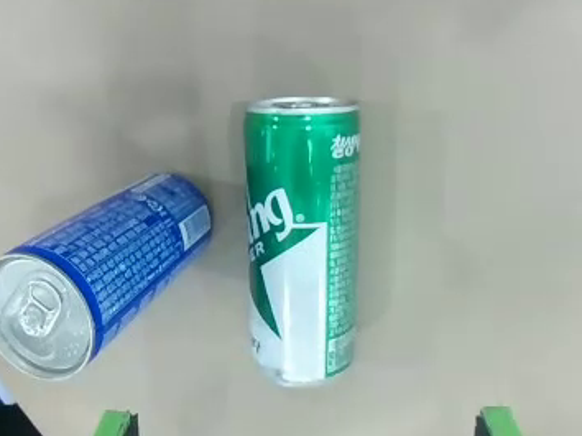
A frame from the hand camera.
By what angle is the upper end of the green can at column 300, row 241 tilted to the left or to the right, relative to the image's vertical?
2 deg to the right
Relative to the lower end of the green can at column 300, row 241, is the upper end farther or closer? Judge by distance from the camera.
closer
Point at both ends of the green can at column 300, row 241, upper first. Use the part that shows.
column 305, row 97 and column 294, row 384
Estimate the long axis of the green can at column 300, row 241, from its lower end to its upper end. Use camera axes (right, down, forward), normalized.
x=0.03, y=-0.96, z=-0.27
